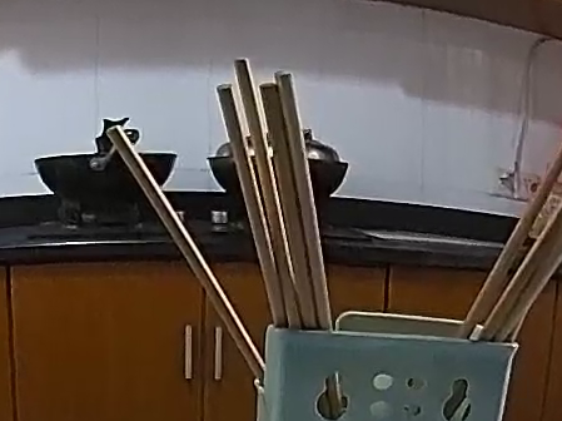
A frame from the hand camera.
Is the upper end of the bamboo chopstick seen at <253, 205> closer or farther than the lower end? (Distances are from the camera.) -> closer
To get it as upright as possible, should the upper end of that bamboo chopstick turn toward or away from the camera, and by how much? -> turn it 24° away from the camera
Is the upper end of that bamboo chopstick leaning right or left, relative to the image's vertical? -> left
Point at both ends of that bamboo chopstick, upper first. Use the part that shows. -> <224, 84> and <280, 327>
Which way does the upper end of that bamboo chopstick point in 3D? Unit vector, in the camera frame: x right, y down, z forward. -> [-0.17, -0.90, -0.40]
